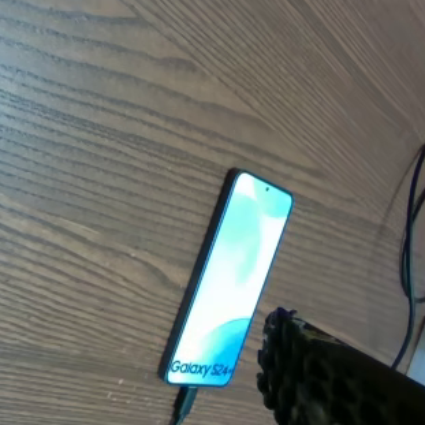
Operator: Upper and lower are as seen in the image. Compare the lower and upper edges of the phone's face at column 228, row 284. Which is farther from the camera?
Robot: Lower
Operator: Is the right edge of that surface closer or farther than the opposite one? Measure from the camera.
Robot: Farther
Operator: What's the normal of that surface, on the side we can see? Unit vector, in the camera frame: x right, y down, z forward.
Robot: (0.73, 0.23, -0.65)
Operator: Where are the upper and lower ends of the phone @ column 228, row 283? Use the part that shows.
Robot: column 263, row 176 and column 191, row 394
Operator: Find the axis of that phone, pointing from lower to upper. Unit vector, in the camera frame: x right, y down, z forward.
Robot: (0.30, -0.95, 0.00)
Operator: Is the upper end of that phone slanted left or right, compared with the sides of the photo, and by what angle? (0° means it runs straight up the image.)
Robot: 18° right
